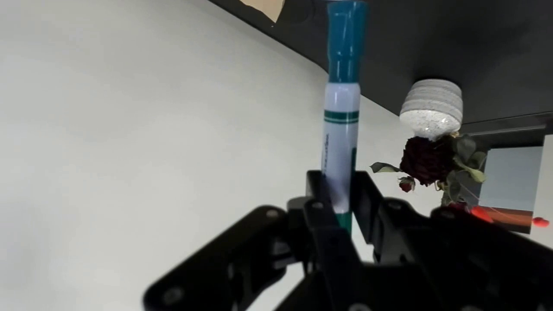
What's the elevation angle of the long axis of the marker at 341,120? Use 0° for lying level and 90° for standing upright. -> 58°.
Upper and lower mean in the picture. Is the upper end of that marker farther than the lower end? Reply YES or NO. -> NO
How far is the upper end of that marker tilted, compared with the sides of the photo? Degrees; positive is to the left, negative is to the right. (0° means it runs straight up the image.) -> -3
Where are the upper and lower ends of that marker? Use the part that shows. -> 348,0 and 335,231
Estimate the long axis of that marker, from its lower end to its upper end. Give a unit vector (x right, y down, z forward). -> [0.00, -0.96, -0.27]
